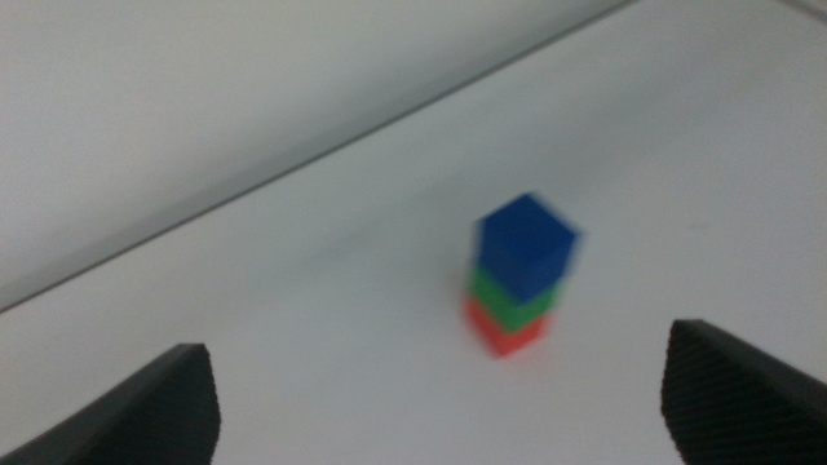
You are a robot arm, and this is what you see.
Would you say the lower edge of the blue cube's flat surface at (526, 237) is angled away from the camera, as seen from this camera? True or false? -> False.
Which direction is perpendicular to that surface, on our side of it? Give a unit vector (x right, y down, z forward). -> [-0.03, -0.52, -0.85]
